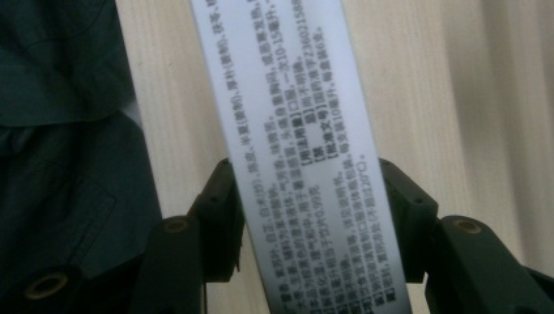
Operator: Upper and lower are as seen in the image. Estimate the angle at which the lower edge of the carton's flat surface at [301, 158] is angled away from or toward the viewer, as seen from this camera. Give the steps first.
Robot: Normal (right, down, forward): (0.00, 0.10, -0.99)
Result: 6° away.
